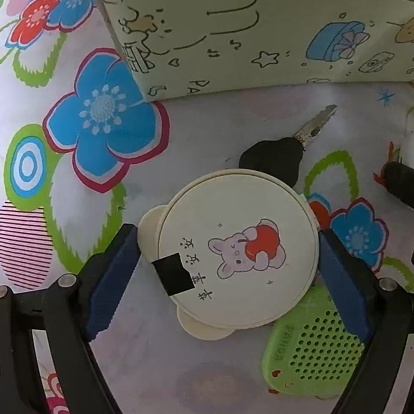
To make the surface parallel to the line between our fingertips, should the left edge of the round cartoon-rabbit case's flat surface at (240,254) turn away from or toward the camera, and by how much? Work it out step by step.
Normal (right, down, forward): [-0.09, -0.08, -0.99]
Line between the fingertips: [1.00, 0.01, -0.06]
Result: turn it toward the camera by 2°

